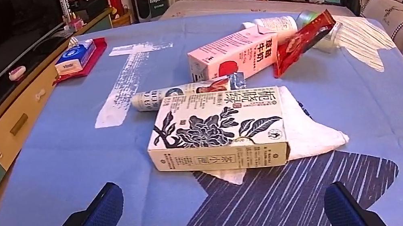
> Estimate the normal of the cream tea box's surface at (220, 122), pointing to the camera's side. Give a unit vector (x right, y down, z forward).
(-0.20, -0.71, -0.68)
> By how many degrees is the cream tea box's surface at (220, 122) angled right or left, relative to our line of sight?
Left by 12 degrees.
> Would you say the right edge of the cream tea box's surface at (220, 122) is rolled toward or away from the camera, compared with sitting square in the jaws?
Toward.
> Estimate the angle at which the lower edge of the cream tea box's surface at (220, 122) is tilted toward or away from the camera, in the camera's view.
Toward by 44 degrees.
